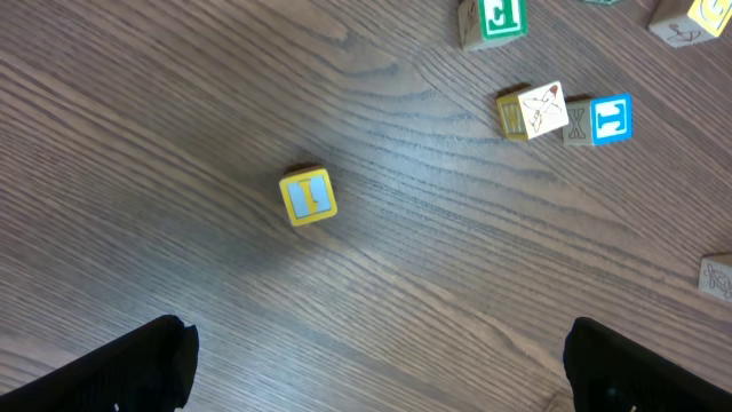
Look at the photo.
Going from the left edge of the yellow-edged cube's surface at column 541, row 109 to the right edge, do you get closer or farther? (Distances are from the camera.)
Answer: farther
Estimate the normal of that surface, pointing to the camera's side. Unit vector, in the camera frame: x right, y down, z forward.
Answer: [0.09, 0.20, -0.98]
